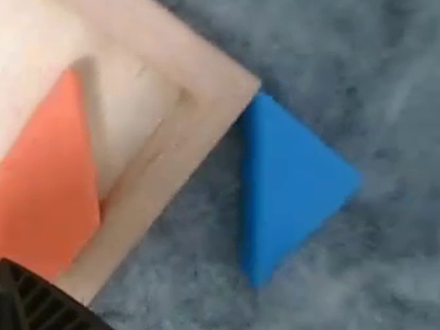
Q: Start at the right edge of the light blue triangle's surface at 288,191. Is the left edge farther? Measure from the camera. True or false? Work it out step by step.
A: Normal (right, down, forward): [0.32, 0.30, -0.90]
Result: False
